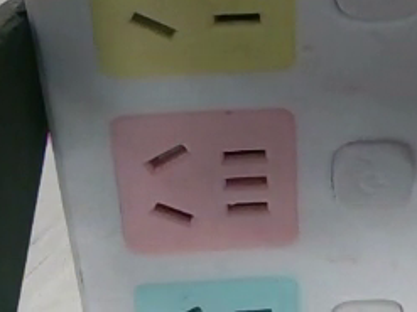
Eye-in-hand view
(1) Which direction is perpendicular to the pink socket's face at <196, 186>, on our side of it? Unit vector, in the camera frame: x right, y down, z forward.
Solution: (-0.03, 0.62, -0.79)
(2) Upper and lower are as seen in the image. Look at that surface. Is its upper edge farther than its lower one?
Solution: nope
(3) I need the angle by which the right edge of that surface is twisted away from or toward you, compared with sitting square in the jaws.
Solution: 3 degrees away
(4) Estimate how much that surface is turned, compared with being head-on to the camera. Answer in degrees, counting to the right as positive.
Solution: -3
